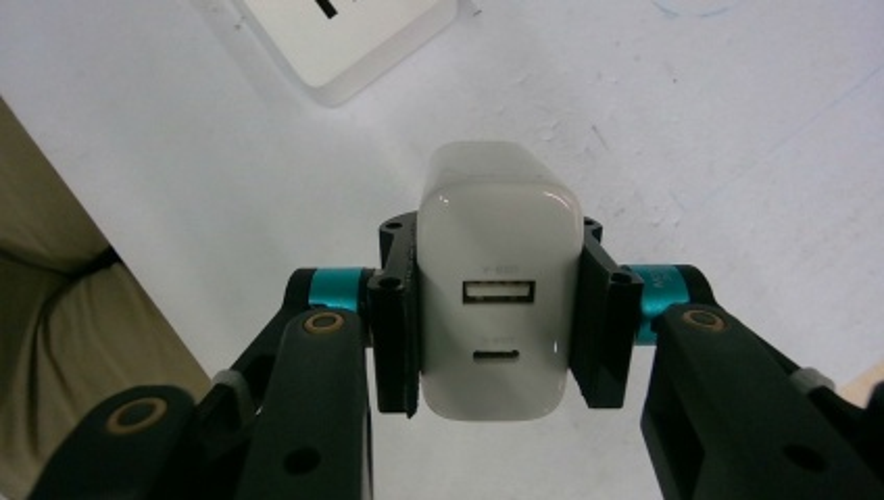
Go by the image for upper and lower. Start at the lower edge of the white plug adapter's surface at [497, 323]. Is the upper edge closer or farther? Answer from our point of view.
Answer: closer
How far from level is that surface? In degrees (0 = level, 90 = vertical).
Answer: 17°
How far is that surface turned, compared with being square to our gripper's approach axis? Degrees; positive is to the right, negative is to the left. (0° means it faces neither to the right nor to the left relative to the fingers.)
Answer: 0
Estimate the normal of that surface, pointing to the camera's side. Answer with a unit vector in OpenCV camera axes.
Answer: (0.00, 0.29, -0.96)
